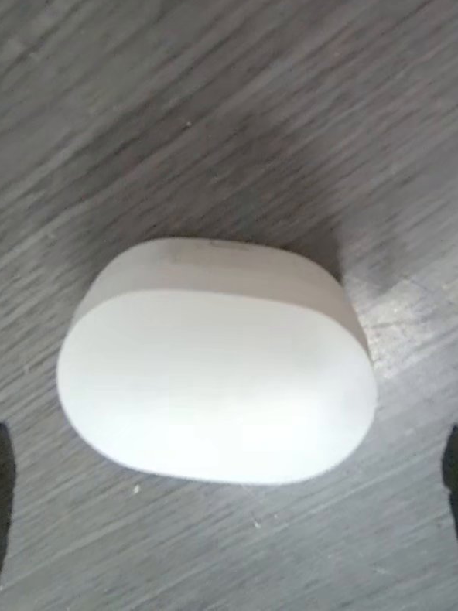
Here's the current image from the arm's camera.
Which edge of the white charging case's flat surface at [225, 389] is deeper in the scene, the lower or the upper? Lower
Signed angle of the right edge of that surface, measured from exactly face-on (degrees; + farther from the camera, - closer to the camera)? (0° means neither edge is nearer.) -3
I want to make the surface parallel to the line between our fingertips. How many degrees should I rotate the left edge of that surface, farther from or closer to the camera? Turn it 2 degrees closer to the camera
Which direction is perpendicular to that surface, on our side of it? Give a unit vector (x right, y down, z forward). (-0.03, 0.54, -0.84)
